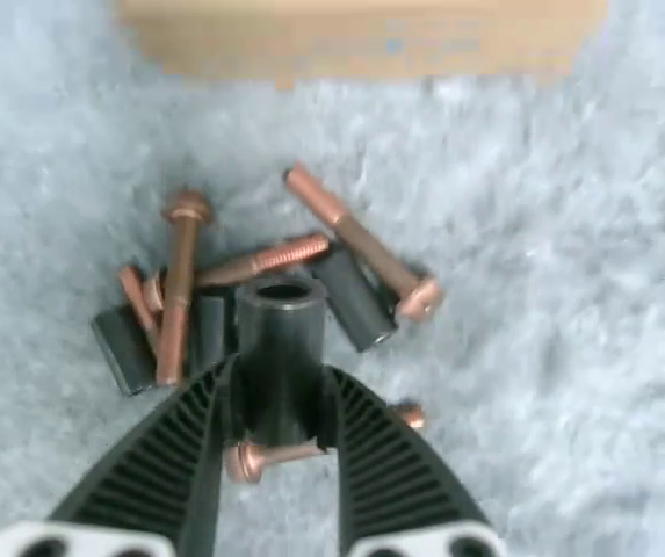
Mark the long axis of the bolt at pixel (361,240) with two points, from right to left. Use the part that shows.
(434,310) and (288,171)

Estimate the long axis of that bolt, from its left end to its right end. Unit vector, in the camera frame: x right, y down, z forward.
(0.67, 0.68, -0.28)

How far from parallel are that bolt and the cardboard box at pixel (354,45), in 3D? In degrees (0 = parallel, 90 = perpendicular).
41°.

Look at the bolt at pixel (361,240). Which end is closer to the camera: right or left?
Right.

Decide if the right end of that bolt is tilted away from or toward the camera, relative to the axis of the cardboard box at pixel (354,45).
Toward.

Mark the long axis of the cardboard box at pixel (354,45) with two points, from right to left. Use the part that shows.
(599,47) and (124,44)

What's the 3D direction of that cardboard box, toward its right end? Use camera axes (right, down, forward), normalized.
(0.99, 0.07, -0.10)

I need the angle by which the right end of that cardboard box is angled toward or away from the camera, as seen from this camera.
Toward by 6°.

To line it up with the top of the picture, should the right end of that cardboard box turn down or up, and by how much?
0°.

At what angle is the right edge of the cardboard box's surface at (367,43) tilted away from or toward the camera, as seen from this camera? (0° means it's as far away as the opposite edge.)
Toward by 7°.

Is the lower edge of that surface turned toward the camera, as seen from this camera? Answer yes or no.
No.

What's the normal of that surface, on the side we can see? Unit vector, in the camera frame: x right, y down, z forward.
(-0.08, 1.00, -0.04)

